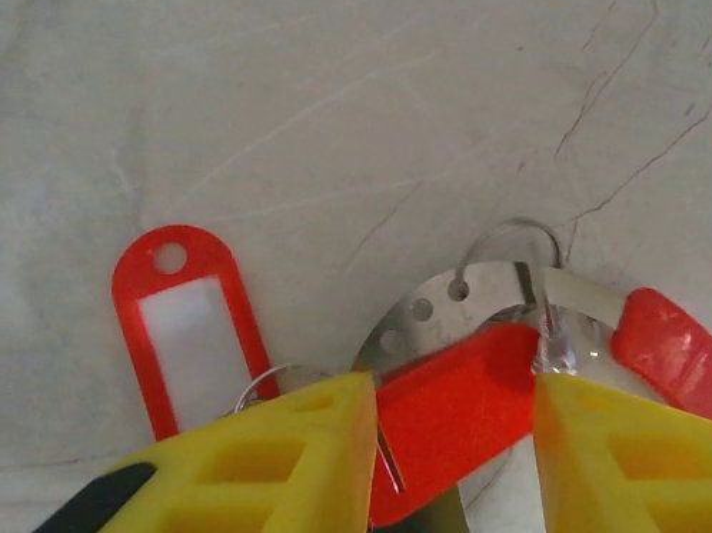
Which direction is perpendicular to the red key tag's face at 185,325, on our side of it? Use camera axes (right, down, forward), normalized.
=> [0.05, -0.05, -1.00]
